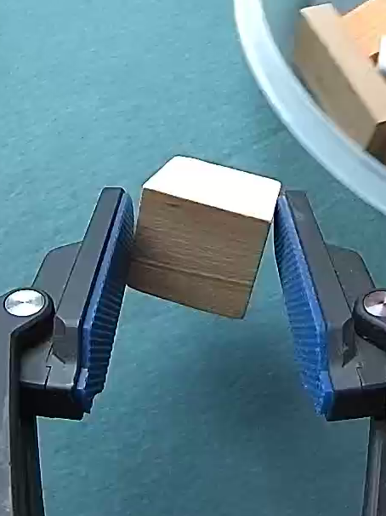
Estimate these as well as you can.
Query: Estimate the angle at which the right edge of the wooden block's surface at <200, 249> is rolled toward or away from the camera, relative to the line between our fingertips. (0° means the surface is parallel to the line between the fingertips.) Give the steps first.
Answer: Normal (right, down, forward): x=-0.38, y=0.34, z=-0.86
Line between the fingertips: x=1.00, y=0.00, z=0.00
Result: Toward by 23°
